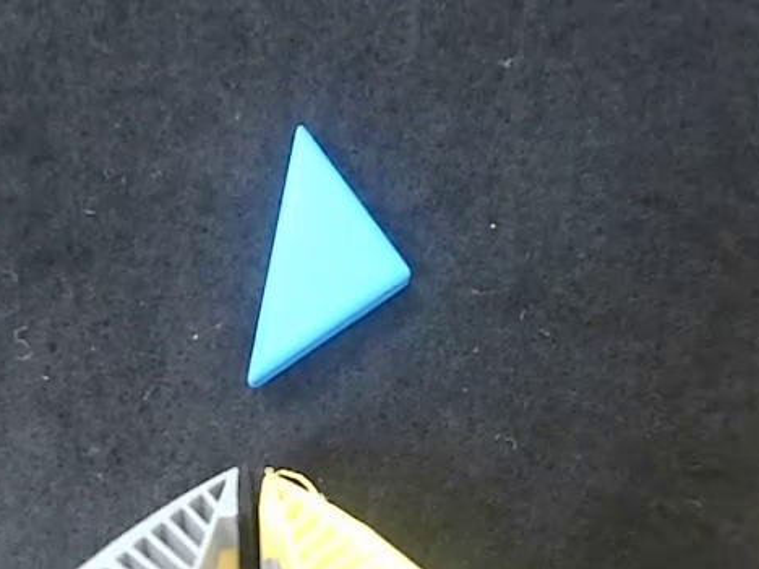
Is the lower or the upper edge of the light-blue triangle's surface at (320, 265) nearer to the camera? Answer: Lower.
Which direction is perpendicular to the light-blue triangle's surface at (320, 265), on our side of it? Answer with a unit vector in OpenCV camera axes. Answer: [0.03, -0.21, -0.98]
